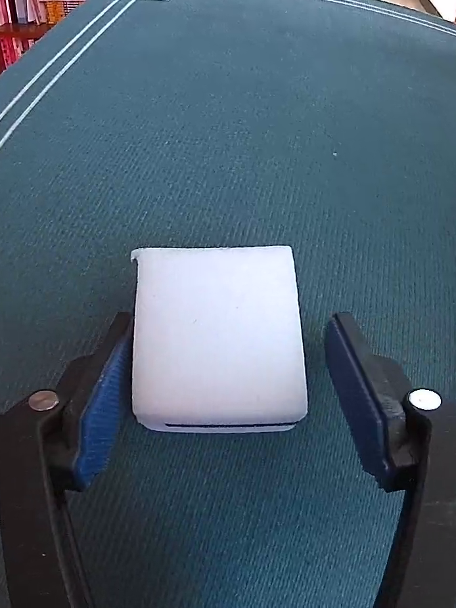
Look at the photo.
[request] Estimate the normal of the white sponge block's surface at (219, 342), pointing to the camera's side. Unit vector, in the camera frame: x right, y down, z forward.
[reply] x=0.11, y=-0.40, z=-0.91
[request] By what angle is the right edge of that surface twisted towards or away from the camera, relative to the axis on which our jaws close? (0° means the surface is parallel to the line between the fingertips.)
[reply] 6 deg away
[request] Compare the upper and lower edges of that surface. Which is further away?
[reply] upper
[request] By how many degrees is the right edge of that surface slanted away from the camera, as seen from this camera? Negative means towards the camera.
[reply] 5
